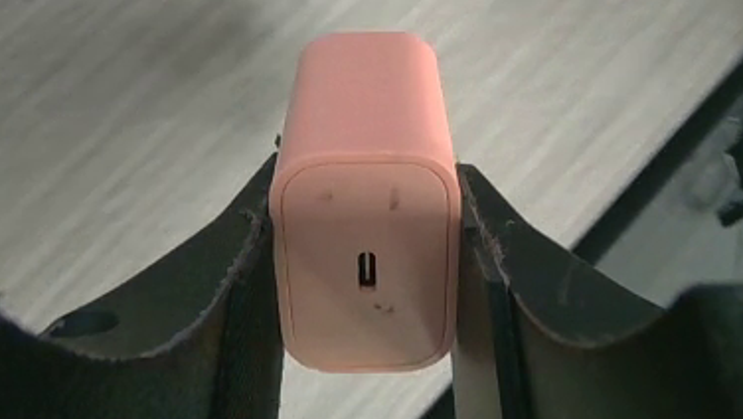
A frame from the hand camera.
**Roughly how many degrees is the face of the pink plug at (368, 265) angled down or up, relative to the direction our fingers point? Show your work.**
Normal (right, down, forward): (-0.02, 0.52, -0.85)
Fingers: (0.01, -0.86, 0.50)
Result: up by 28°

